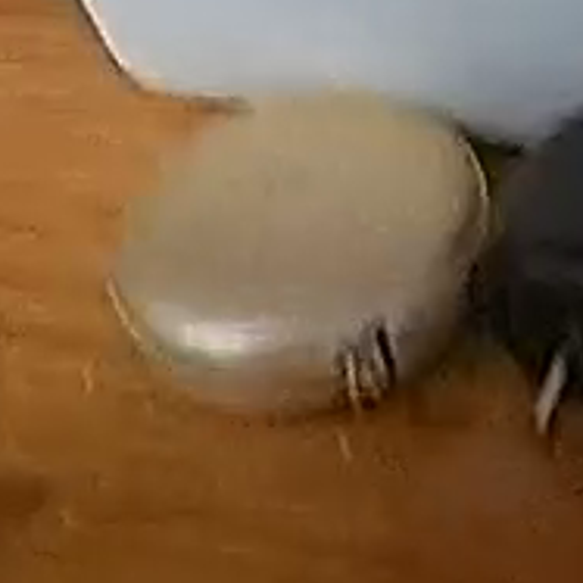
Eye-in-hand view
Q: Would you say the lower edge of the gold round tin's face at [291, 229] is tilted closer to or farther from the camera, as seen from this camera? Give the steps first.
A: Normal (right, down, forward): [-0.24, -0.65, -0.72]
Result: closer to the camera
